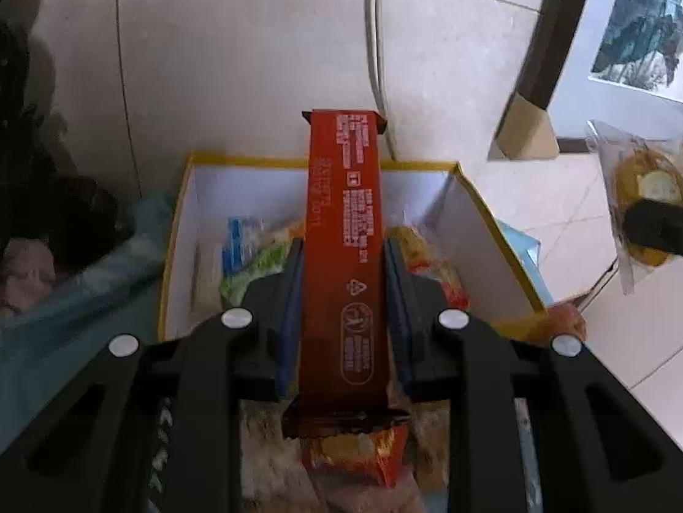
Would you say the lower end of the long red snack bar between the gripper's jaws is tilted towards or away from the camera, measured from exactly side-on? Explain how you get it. Ends: lower (347, 439); upper (338, 109)
Axis, upper to lower (right, down, forward): (0.02, 0.94, -0.33)
Result: towards
